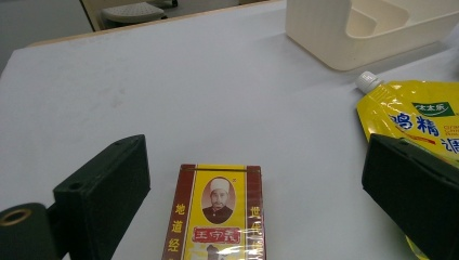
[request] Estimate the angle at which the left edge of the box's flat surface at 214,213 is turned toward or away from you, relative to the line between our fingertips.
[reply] 1 deg toward
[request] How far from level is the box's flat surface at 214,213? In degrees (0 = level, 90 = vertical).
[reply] 1 deg
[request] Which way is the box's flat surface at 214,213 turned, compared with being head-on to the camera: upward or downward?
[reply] Up
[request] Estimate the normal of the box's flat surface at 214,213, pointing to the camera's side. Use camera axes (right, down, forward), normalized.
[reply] x=0.02, y=-0.68, z=-0.73
